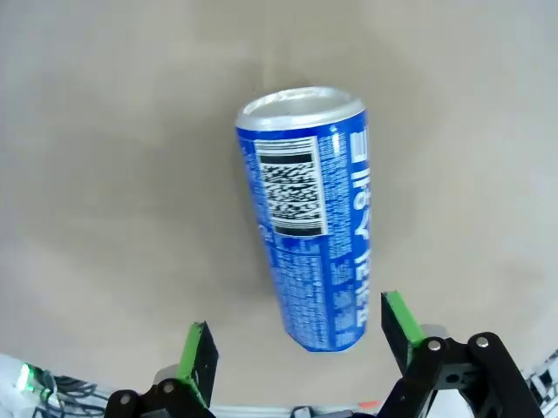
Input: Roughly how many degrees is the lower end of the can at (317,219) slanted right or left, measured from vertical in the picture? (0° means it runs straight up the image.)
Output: 6° right
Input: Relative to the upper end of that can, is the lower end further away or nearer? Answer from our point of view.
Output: further away
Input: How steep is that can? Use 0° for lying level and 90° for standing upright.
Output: 1°
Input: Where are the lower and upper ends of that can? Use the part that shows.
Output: (329,351) and (302,87)
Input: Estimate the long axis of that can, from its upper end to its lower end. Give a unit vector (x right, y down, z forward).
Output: (0.15, 0.86, 0.48)
